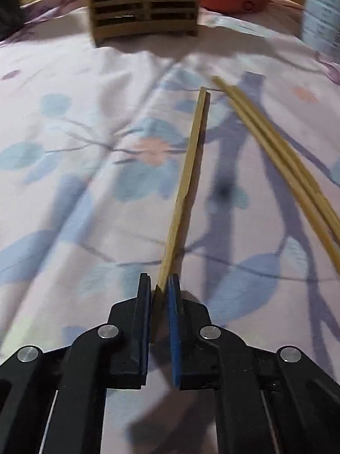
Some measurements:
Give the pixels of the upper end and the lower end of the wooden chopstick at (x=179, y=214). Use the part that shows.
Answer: (x=205, y=87) and (x=149, y=340)
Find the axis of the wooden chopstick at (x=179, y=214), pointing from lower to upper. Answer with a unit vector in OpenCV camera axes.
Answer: [0.21, -0.87, 0.45]
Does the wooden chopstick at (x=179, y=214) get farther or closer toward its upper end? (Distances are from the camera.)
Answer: farther
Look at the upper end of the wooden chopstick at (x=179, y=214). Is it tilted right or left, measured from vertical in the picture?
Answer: right
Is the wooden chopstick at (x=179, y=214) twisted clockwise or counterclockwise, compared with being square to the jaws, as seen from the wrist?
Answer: clockwise
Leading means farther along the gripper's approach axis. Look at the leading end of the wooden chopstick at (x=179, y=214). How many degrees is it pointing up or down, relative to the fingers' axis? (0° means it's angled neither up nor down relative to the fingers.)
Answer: up by 46 deg
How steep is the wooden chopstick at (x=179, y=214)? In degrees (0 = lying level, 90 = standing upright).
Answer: 0 deg
